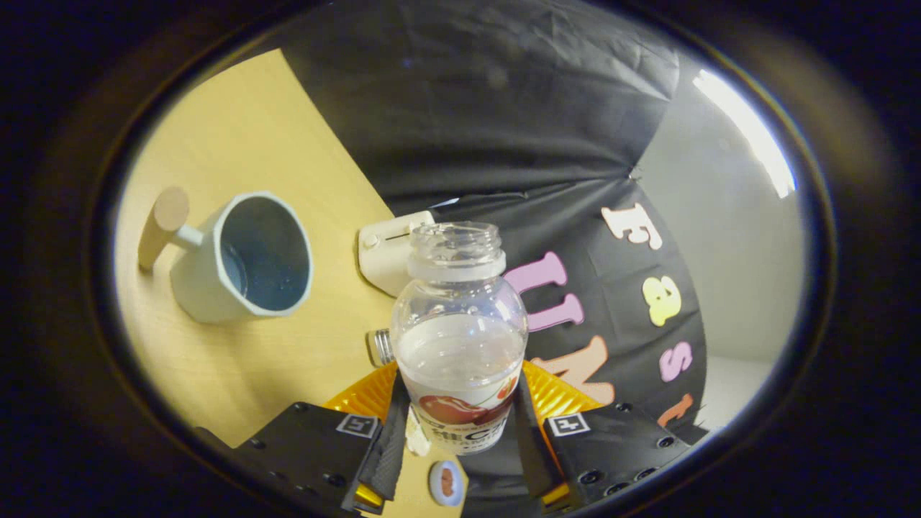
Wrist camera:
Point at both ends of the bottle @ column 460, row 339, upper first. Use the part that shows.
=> column 456, row 222 and column 465, row 454
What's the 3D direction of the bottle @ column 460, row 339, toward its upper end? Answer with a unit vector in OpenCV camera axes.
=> [-0.02, -1.00, -0.01]
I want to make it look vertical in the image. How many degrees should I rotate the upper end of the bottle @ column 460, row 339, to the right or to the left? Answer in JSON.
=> {"turn": "right", "degrees": 2}
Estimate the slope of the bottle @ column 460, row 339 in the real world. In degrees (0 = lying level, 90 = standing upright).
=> 21°
